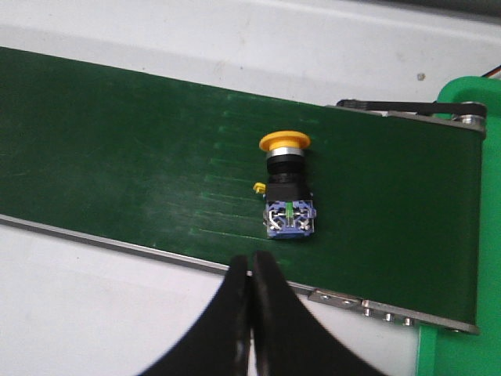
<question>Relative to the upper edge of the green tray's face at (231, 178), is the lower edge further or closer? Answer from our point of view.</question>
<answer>Closer.</answer>
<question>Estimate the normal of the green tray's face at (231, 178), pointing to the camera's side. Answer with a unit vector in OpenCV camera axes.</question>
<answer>[-0.04, -0.29, -0.96]</answer>
